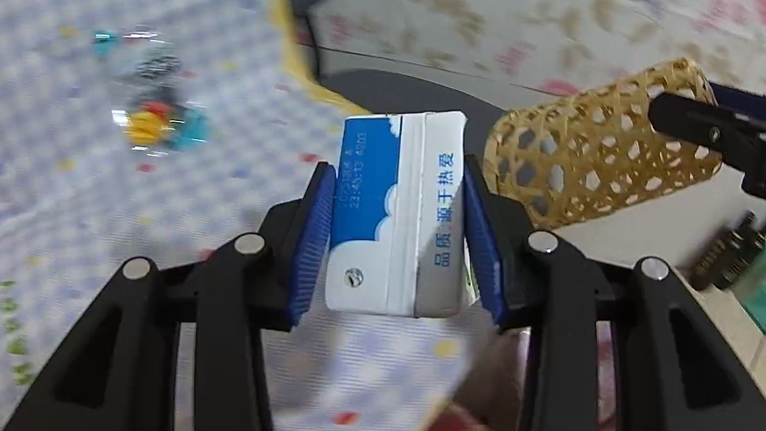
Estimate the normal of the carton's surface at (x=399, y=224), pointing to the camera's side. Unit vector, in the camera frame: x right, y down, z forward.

(-0.18, -0.18, -0.97)

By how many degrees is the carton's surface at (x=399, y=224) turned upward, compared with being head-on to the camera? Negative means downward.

9

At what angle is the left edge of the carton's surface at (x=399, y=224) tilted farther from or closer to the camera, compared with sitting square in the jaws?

farther from the camera by 9 deg

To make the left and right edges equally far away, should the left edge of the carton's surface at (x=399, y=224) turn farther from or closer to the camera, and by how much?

turn it closer to the camera by 8 deg

